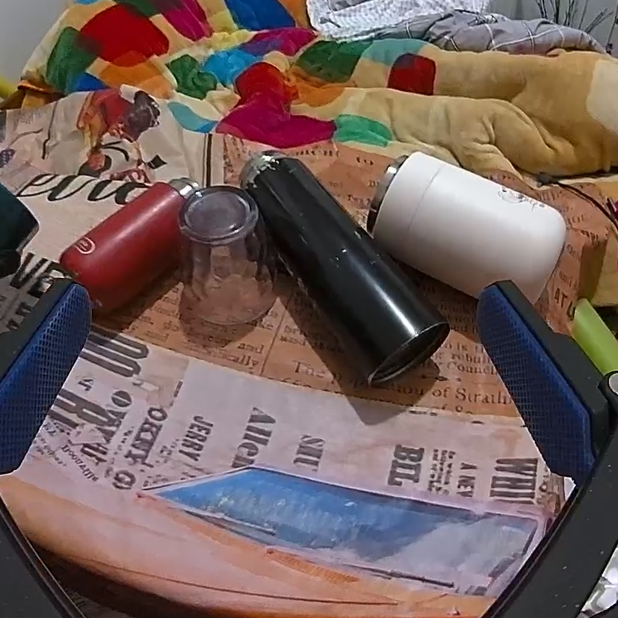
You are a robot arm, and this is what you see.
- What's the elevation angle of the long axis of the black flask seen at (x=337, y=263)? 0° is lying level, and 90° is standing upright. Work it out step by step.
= Ends: upper (x=256, y=157); lower (x=418, y=367)
Axis, lower to upper (right, down, forward): x=-0.48, y=-0.74, z=0.47
Up: x=-0.01, y=-0.55, z=-0.83
Result: 1 degree.
